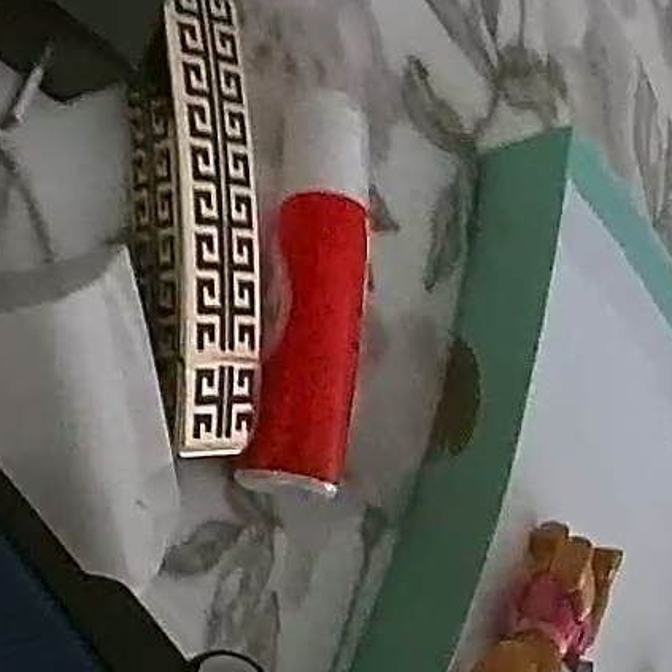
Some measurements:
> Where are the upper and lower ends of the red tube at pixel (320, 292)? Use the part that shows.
(330, 91) and (289, 491)
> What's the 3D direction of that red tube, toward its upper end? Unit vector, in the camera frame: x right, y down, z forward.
[0.10, -0.93, 0.34]
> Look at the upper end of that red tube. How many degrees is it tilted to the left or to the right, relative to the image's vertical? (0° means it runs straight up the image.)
6° to the right.
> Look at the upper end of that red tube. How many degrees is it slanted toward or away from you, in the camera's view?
23° away from me.
